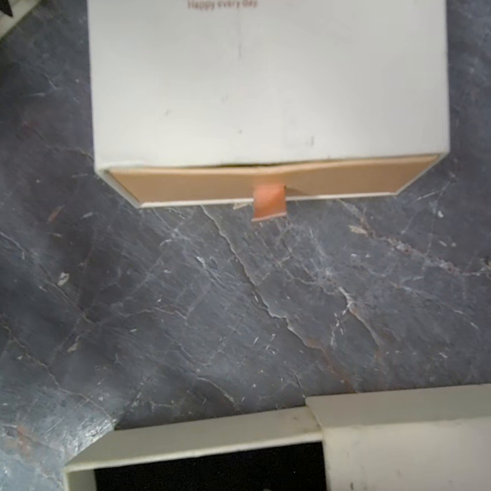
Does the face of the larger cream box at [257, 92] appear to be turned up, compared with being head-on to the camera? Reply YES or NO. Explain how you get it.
Normal (right, down, forward): (-0.03, -0.16, -0.99)
Result: YES
